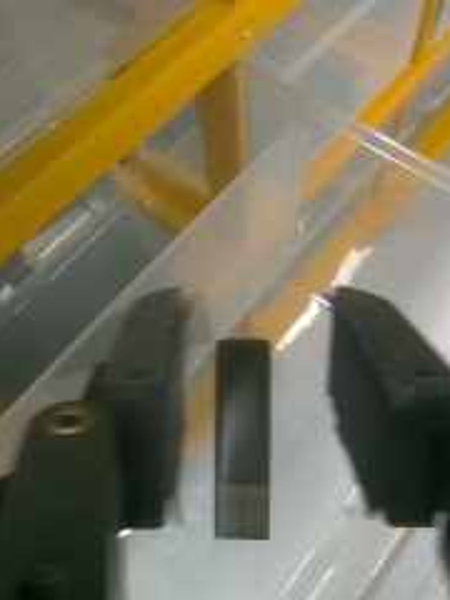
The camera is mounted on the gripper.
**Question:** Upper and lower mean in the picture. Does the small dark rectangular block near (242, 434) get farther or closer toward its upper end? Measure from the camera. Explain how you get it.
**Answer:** Ends: upper (241, 338); lower (243, 538)
Axis, lower to upper (right, down, forward): x=0.00, y=-0.92, z=0.40
Result: farther

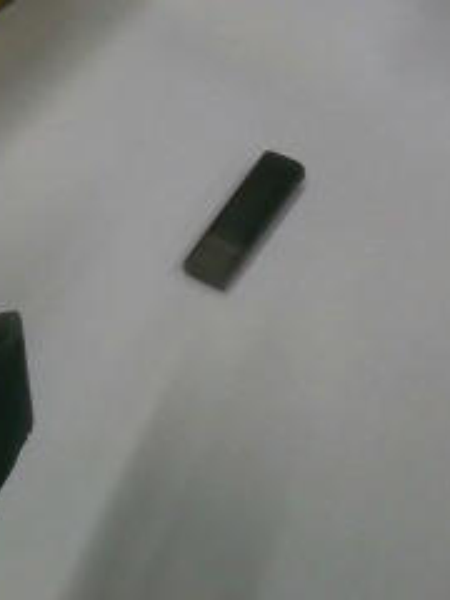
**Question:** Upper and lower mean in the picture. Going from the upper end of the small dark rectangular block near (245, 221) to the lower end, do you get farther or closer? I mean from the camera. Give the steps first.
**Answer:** Ends: lower (200, 281); upper (291, 158)
Axis, upper to lower (right, down, forward): x=-0.50, y=0.73, z=-0.47
Result: closer

